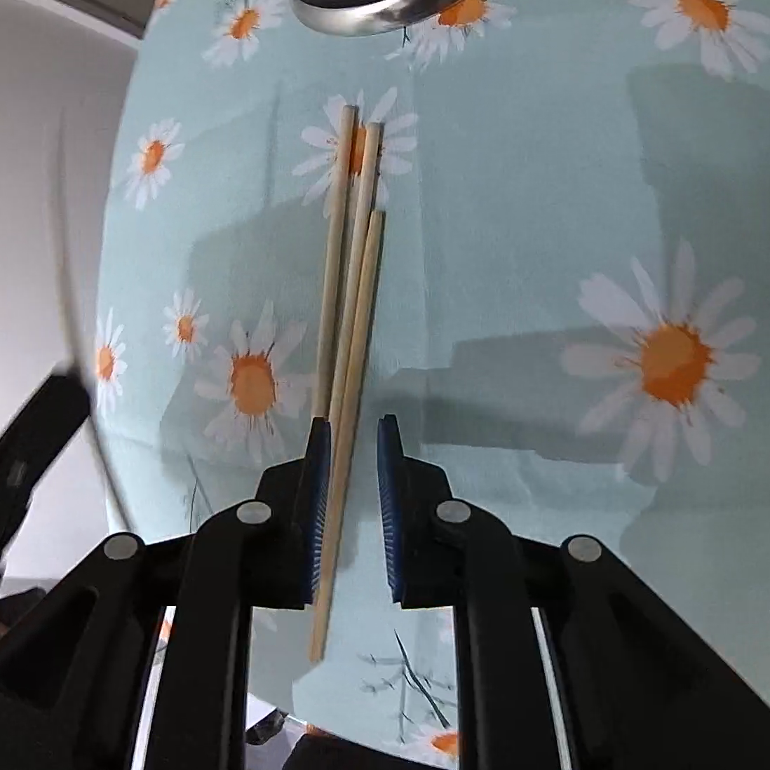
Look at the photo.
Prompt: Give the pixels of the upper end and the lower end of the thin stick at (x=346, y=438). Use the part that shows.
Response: (x=377, y=210) and (x=313, y=662)

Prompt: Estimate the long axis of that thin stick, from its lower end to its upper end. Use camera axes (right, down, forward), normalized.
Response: (0.14, -0.98, -0.16)

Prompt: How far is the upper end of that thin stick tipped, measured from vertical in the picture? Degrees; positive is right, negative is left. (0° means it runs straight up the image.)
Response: 8

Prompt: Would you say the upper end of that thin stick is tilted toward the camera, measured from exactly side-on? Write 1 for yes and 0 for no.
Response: 1

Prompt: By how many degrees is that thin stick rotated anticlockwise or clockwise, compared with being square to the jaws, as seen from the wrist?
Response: 8° clockwise.

